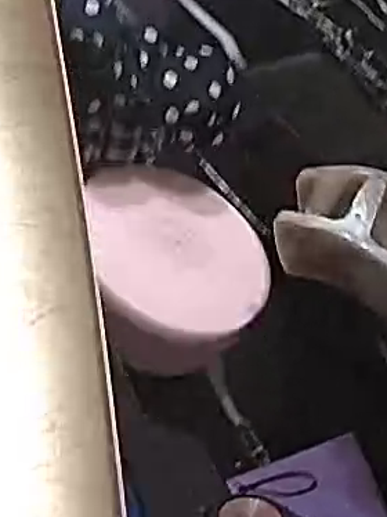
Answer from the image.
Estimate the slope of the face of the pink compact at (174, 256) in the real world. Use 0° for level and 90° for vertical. 1 degree
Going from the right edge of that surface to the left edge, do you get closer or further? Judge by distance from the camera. Closer
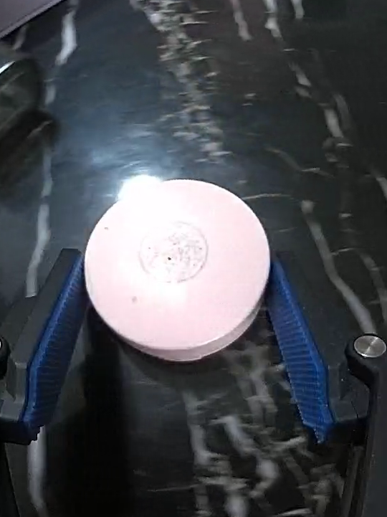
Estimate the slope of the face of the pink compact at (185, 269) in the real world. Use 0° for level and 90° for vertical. 1 degree
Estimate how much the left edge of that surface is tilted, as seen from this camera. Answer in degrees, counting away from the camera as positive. 7
